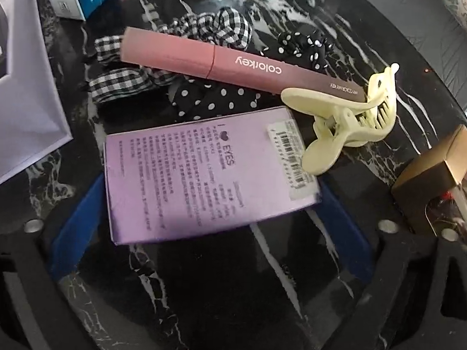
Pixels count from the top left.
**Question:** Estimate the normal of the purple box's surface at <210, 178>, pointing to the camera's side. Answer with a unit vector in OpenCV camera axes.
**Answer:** [0.11, -0.25, -0.96]

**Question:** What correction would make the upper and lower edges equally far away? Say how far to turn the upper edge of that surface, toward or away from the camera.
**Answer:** turn it 14° toward the camera

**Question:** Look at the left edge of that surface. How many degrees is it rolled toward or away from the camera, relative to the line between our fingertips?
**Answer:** 0°

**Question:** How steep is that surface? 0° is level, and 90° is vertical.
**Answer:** 1°

